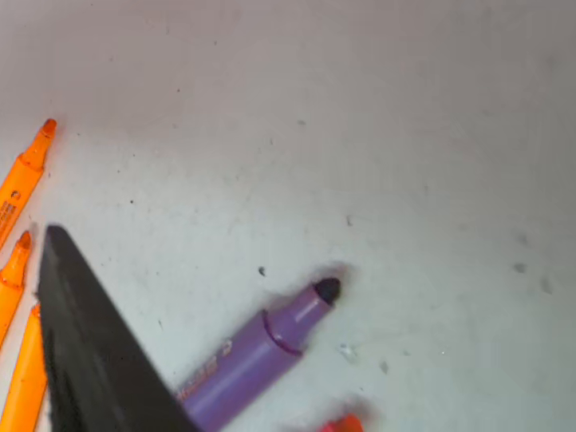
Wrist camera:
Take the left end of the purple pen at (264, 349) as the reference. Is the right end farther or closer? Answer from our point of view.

closer

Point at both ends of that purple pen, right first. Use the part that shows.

(341, 282) and (187, 415)

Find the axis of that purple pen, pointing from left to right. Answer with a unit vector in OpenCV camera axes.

(0.68, -0.68, -0.27)

